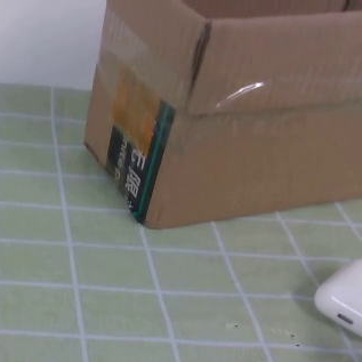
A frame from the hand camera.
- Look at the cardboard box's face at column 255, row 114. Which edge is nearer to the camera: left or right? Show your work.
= Normal (right, down, forward): [0.49, 0.56, -0.67]
Result: the left edge
